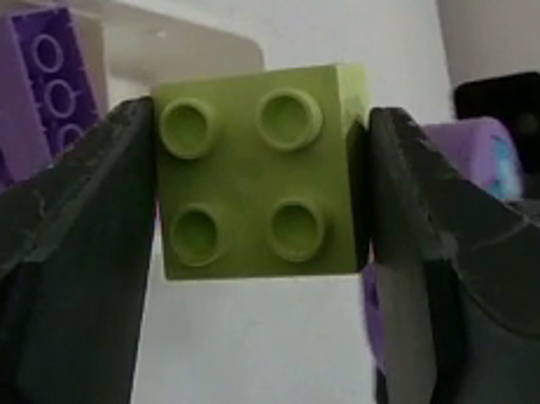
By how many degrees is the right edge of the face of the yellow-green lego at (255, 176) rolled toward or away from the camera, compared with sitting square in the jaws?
Toward the camera by 11°
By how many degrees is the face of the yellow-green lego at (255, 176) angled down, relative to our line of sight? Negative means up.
5
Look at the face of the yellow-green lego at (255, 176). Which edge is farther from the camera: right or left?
The left edge
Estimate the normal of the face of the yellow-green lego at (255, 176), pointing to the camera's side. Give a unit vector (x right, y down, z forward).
x=-0.23, y=0.12, z=-0.97
